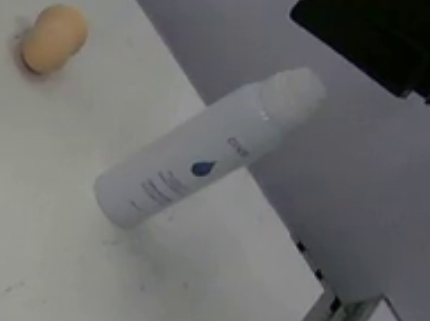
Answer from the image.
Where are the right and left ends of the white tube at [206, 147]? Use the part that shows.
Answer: [321, 82] and [100, 207]
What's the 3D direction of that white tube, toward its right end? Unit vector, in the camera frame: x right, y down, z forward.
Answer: x=0.79, y=-0.45, z=-0.41
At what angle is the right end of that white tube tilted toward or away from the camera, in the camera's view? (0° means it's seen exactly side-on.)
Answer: toward by 25 degrees
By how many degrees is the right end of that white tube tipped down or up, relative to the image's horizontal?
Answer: up by 29 degrees
